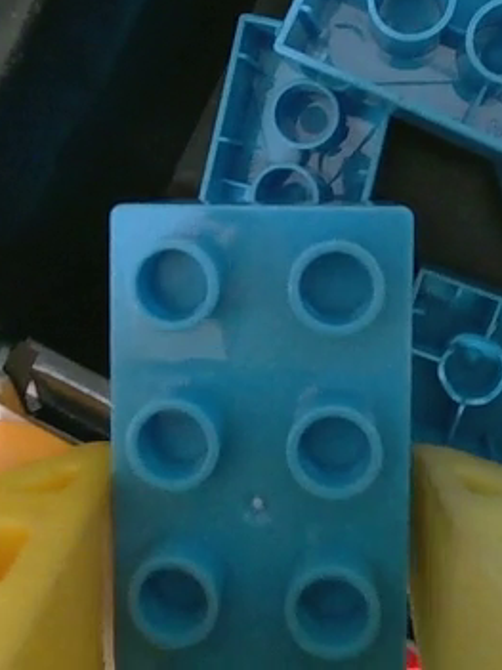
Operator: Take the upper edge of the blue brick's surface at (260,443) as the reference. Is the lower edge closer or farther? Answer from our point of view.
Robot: farther
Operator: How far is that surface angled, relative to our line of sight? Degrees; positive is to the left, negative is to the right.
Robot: 3
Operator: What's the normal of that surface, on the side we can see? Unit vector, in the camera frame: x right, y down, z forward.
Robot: [-0.06, 0.18, -0.98]
